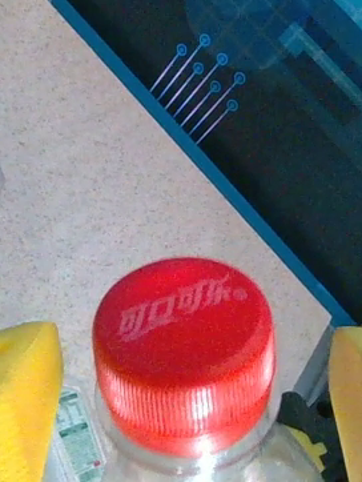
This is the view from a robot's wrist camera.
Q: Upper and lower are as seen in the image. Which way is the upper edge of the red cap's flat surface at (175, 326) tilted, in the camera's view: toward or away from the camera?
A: Away
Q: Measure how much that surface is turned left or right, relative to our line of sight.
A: 9° left
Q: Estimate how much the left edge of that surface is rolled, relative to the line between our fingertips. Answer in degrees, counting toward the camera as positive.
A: -5
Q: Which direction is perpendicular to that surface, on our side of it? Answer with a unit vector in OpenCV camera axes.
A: [-0.11, -0.76, -0.64]
